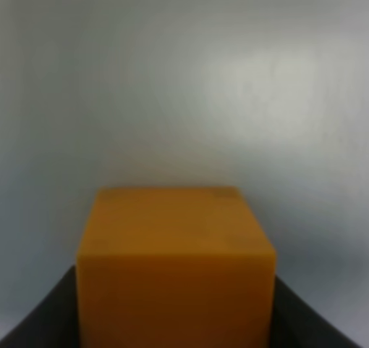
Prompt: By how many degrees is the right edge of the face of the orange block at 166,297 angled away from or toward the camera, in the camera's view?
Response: Away by 4°

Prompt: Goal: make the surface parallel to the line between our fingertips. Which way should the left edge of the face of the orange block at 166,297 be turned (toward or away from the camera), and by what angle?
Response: Turn it away from the camera by 2°

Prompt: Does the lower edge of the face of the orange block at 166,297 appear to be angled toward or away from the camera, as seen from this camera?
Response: Away

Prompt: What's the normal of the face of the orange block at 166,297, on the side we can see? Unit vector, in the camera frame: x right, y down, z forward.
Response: x=0.10, y=0.28, z=-0.96

